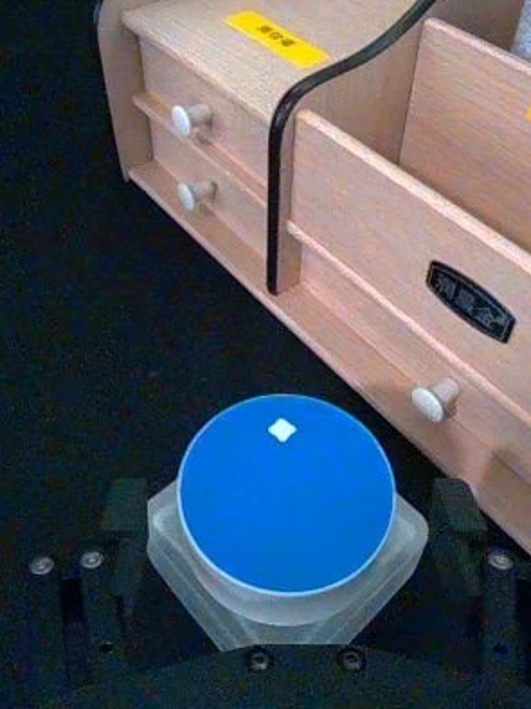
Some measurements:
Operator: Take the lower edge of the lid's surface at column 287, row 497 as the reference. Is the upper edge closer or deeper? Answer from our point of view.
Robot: deeper
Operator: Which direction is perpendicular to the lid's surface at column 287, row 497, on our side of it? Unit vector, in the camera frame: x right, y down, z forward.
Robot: [-0.01, -0.60, -0.80]
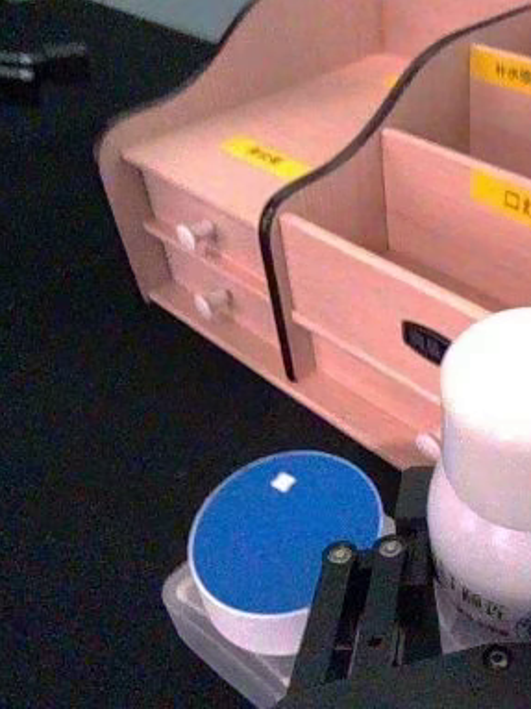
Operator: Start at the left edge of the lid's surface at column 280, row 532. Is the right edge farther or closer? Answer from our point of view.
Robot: closer
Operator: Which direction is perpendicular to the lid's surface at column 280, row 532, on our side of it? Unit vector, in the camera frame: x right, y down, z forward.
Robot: [-0.17, -0.72, -0.68]
